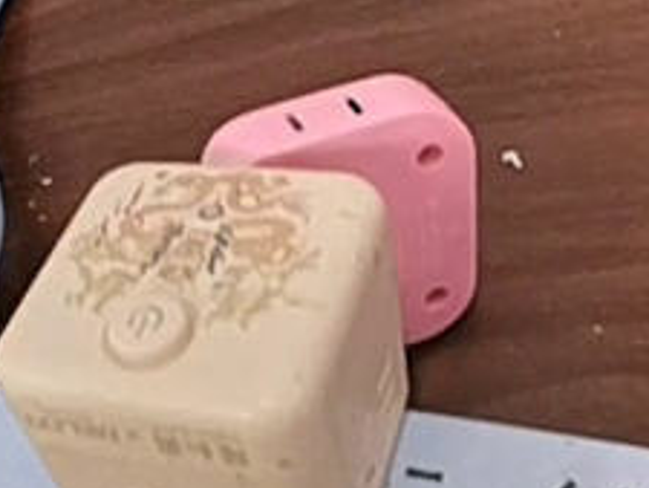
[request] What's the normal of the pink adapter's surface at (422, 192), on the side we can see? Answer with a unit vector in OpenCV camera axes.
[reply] [0.36, 0.54, -0.76]
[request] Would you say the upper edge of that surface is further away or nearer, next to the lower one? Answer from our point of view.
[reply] Nearer
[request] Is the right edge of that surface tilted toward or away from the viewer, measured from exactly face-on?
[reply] Away from the viewer
